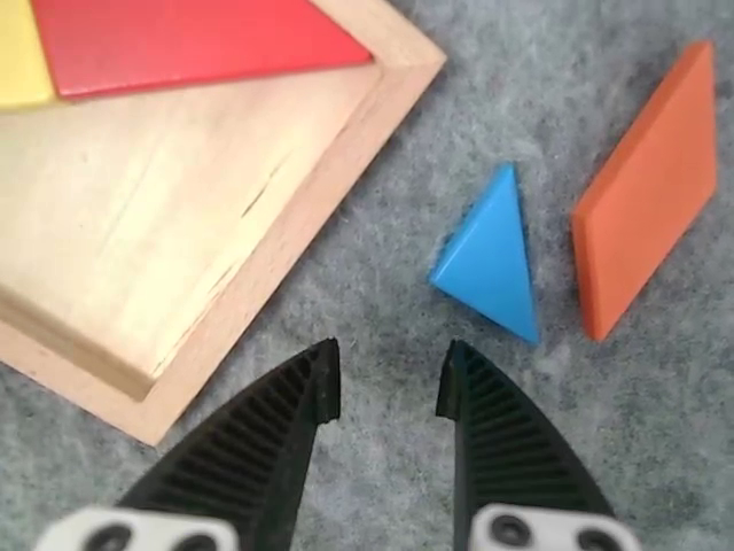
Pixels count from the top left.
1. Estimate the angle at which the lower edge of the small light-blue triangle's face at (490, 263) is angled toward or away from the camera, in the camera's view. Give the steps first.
Normal (right, down, forward): x=0.03, y=0.28, z=-0.96
Result: Away from the camera by 15°.
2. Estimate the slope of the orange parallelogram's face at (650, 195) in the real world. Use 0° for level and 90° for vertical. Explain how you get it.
Normal (right, down, forward): x=0.11, y=0.28, z=-0.95
Up: x=0.06, y=0.26, z=-0.96
Result: 3°.
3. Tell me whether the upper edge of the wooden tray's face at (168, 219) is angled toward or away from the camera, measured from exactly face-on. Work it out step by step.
Normal (right, down, forward): x=0.05, y=0.27, z=-0.96
Result: Toward the camera.
